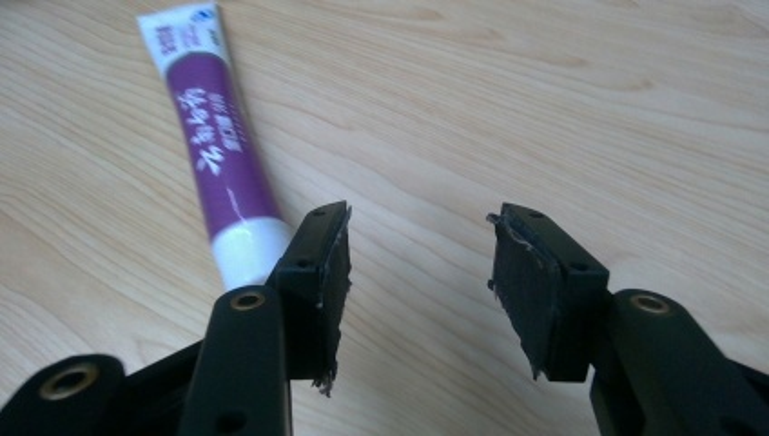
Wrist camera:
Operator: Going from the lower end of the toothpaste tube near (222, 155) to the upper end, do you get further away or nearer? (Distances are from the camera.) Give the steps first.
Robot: Ends: upper (171, 7); lower (265, 281)
Axis, lower to upper (right, down, forward): (-0.44, -0.76, 0.48)
Result: Further away.
